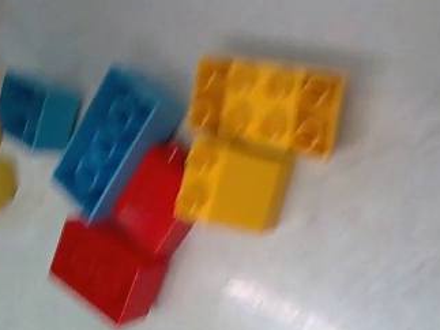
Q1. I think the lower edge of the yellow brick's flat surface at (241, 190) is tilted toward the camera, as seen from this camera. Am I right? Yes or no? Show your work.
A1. Normal (right, down, forward): (0.21, 0.22, -0.95)
Result: No.

